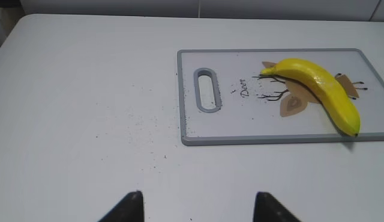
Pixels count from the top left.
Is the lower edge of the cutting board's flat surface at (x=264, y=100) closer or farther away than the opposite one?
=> closer
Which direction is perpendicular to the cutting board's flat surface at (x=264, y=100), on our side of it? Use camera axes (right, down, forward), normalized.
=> [0.03, -0.70, -0.72]
